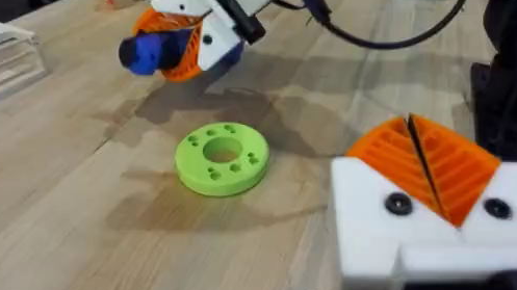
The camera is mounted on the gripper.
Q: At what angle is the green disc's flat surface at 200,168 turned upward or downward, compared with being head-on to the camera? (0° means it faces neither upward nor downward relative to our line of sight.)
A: 44° up
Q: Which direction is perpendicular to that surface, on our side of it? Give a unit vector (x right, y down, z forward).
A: (-0.02, -0.73, -0.68)
